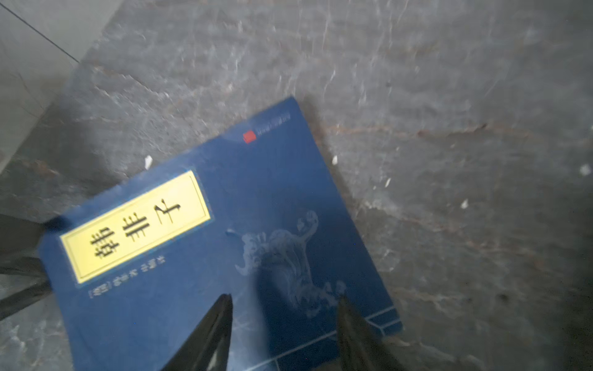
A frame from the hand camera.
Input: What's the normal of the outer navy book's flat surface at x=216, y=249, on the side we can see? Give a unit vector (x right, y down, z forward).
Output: (-0.10, -0.20, -0.97)
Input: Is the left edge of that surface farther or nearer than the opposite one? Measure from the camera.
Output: farther
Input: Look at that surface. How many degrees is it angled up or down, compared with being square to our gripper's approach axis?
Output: 38° up
